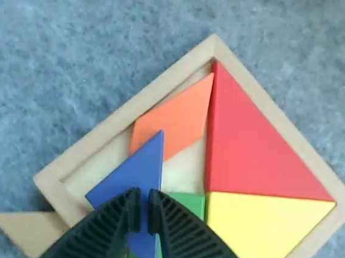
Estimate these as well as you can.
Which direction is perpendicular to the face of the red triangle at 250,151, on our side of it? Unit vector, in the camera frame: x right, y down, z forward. x=0.15, y=-0.17, z=-0.97
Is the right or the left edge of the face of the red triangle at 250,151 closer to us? Left.
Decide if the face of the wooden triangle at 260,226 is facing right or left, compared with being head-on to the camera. Right.
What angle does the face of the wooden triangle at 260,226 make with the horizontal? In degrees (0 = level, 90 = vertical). 2°.
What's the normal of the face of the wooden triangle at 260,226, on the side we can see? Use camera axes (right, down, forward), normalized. x=0.15, y=-0.16, z=-0.98
